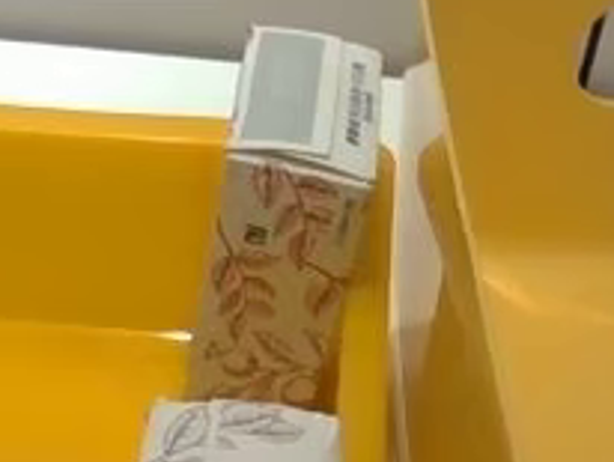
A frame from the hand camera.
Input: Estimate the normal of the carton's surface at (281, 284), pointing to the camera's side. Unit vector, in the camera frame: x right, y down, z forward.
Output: (-0.08, 0.55, -0.83)
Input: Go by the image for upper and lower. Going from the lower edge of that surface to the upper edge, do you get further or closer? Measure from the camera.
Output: Closer
